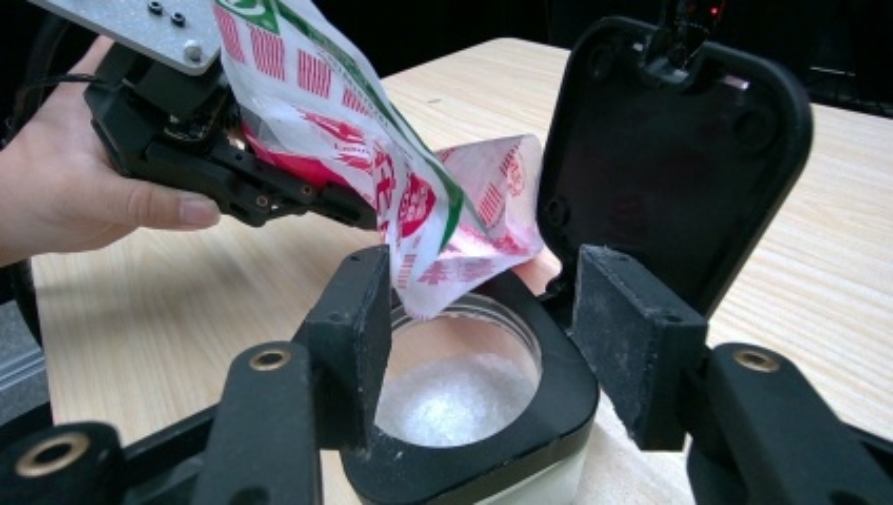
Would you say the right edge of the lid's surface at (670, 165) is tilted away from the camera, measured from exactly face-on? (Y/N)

N

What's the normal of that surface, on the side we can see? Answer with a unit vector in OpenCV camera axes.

x=-0.93, y=0.16, z=-0.34

